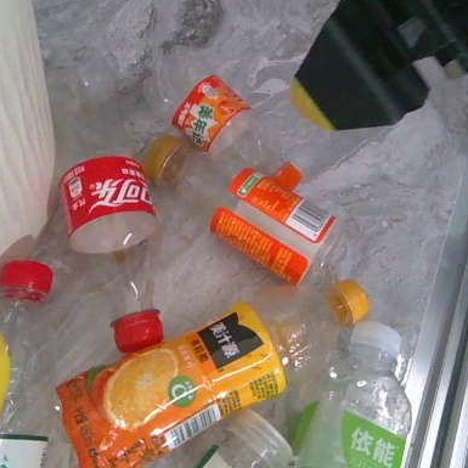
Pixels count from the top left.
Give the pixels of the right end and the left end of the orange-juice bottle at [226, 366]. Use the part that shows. [364, 292] and [72, 449]
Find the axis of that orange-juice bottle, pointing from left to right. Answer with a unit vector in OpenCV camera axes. x=0.87, y=-0.36, z=0.35
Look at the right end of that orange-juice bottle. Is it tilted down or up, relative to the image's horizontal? up
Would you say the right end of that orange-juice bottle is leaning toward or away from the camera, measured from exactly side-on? away
